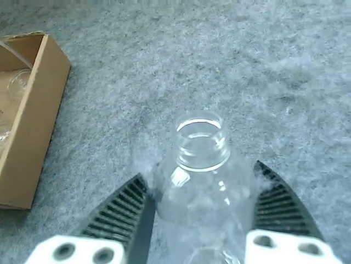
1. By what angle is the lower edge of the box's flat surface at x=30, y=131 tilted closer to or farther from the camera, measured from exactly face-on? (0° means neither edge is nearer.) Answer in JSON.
{"direction": "farther", "degrees": 1}
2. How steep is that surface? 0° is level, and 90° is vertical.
89°
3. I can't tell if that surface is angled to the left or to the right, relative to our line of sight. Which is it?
right
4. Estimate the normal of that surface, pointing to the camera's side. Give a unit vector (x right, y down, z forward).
(0.98, 0.02, -0.19)
